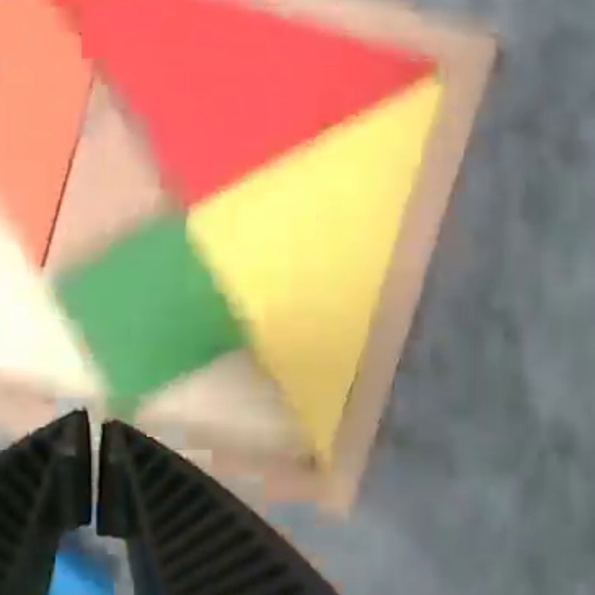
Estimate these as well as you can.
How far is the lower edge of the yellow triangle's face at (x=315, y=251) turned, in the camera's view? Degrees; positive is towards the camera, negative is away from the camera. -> 0
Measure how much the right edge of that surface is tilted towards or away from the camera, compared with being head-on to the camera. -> 16 degrees away from the camera
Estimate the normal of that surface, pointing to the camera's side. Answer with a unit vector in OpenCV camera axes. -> [0.25, 0.06, -0.97]
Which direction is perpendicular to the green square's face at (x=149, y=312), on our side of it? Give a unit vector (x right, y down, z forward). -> [0.25, 0.01, -0.97]
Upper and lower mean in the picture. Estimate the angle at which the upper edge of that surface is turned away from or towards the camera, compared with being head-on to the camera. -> 1 degree towards the camera
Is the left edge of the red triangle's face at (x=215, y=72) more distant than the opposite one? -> No
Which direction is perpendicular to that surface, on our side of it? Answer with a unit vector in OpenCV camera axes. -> [0.26, 0.02, -0.97]
